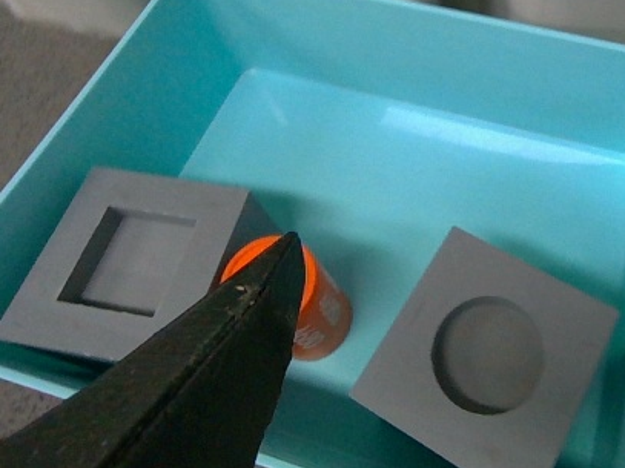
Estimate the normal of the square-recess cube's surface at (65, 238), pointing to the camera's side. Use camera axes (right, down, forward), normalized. (-0.24, -0.41, -0.88)
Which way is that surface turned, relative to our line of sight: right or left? Left
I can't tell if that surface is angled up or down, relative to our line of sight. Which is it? Up
